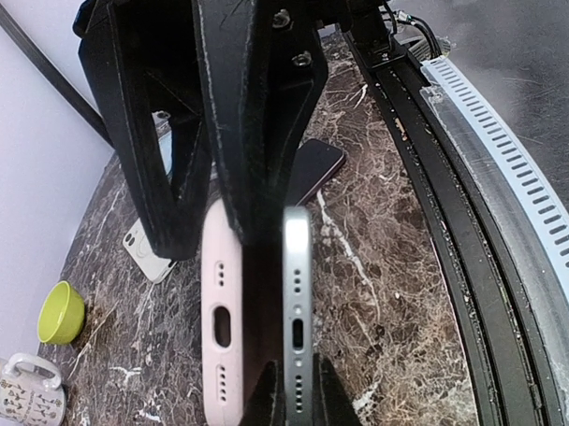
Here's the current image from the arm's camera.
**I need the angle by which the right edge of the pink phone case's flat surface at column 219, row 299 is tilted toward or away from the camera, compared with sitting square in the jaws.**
toward by 5 degrees

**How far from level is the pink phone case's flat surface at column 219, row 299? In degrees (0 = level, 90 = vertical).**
35 degrees

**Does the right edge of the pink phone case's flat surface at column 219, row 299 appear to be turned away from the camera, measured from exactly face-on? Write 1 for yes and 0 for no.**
0

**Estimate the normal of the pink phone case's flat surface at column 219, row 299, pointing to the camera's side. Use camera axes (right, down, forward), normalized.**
x=-0.12, y=-0.15, z=-0.98

